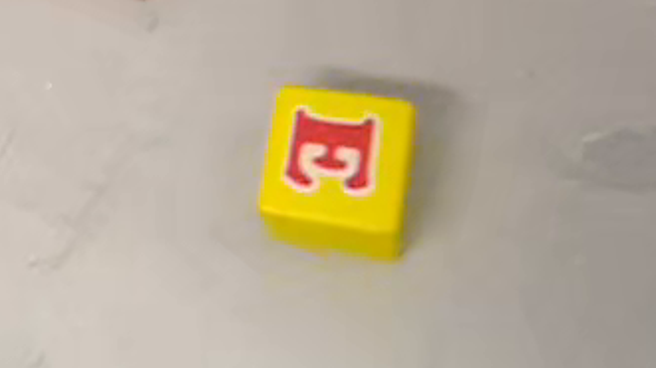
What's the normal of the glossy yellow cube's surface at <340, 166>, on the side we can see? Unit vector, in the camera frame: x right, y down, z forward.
[-0.07, -0.32, -0.94]

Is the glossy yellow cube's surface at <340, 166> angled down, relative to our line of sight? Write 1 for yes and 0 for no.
0

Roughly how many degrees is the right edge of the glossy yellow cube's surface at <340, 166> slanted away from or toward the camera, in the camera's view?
4° toward

